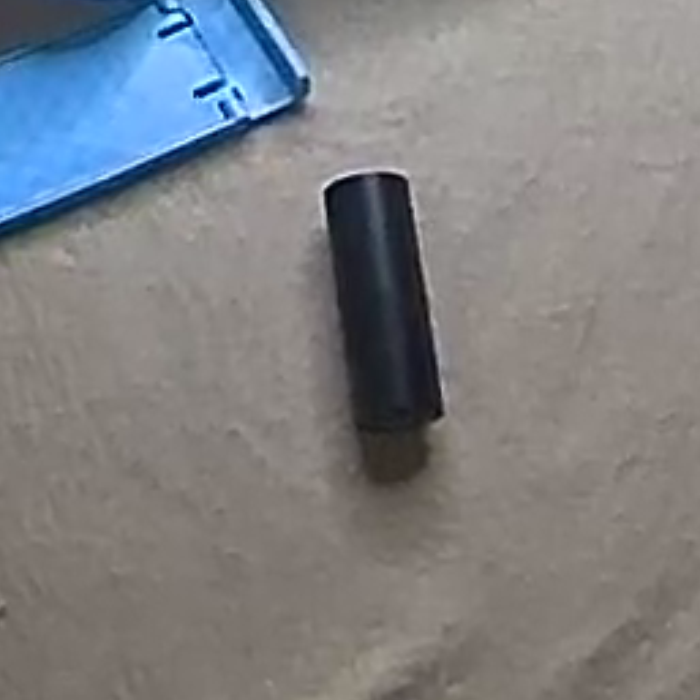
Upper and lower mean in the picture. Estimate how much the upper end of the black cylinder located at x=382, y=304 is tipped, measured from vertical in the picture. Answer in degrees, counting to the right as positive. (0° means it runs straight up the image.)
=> -9
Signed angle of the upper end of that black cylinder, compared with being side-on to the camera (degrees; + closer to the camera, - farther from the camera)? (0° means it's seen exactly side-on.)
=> -16
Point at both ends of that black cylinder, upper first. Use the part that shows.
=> x=361, y=173 and x=404, y=435
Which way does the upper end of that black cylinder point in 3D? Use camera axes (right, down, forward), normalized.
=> [-0.14, -0.96, 0.25]
